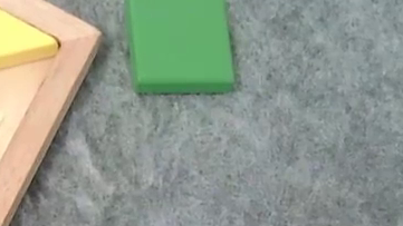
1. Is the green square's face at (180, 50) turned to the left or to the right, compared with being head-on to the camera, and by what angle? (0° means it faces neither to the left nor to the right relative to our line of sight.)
15° to the right.
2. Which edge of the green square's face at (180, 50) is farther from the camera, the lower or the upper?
The upper edge.
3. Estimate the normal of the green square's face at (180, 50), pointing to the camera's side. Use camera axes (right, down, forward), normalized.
(0.26, -0.38, -0.89)
